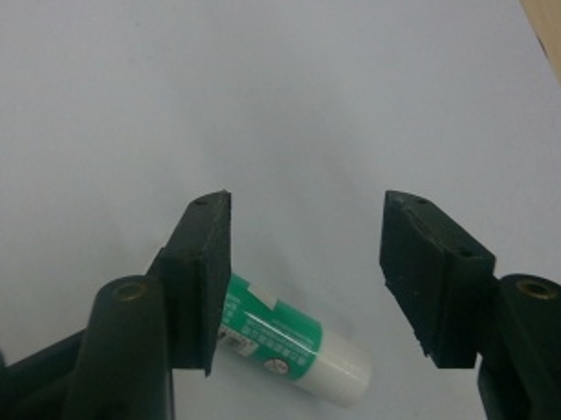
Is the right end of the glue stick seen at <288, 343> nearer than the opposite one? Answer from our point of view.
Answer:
Nope.
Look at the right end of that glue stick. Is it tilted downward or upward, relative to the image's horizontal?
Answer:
Downward.
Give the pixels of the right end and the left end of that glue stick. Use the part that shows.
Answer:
<366, 386> and <217, 303>
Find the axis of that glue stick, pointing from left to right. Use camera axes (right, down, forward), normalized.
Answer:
(0.82, 0.52, 0.23)
